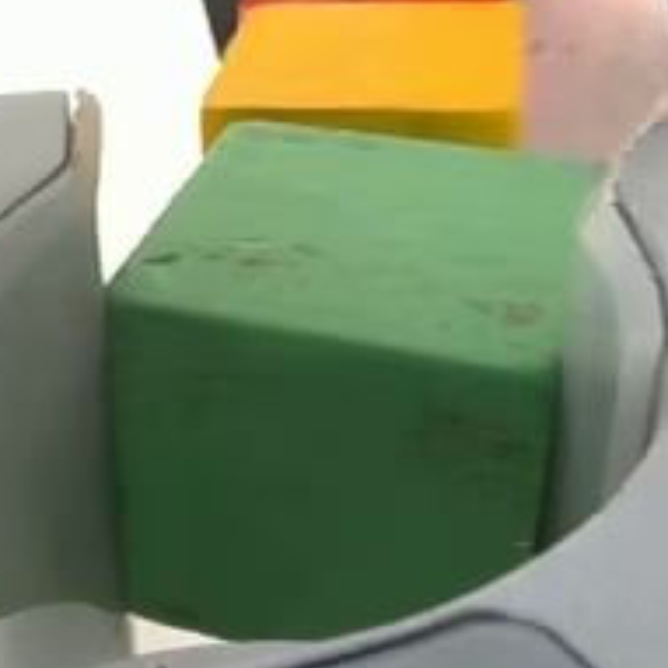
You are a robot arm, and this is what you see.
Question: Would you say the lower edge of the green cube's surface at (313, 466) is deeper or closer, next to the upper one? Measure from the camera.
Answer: Deeper

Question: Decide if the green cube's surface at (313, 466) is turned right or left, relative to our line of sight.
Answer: Left

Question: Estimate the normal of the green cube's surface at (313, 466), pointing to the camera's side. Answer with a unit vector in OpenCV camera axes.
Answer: x=-0.19, y=0.43, z=-0.88

